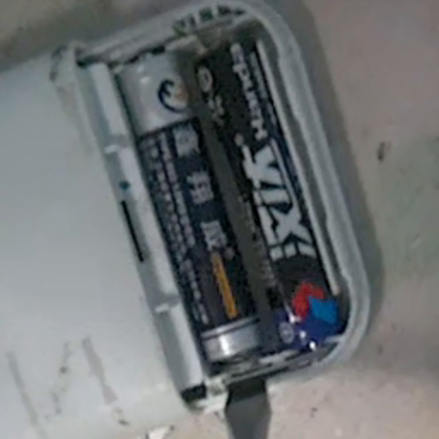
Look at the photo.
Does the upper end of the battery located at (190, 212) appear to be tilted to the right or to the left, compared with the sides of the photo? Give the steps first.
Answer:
Ends: upper (142, 58); lower (238, 360)
Result: To the left.
